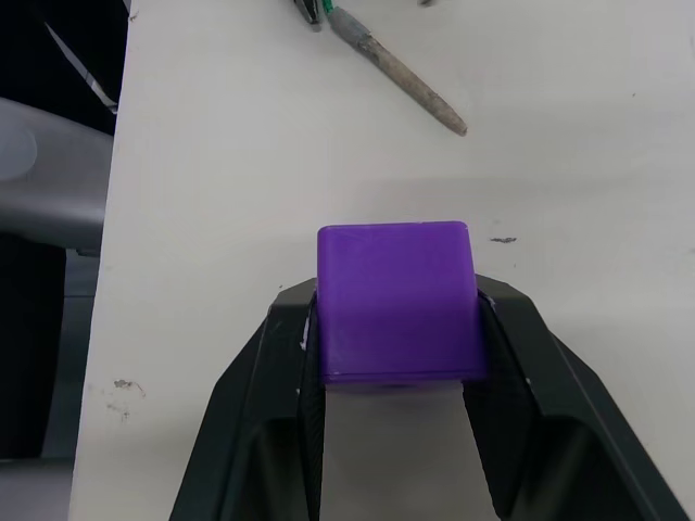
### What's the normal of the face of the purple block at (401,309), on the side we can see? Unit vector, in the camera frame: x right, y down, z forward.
x=-0.05, y=-0.33, z=-0.94

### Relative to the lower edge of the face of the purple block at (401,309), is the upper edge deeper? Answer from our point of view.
yes

